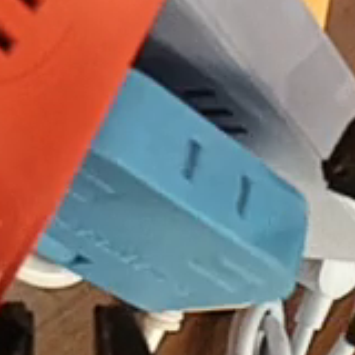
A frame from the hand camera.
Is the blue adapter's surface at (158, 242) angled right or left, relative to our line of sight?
left
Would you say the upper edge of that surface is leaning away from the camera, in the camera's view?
no
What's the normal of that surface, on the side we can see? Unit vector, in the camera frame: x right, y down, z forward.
(-0.21, 0.86, -0.46)
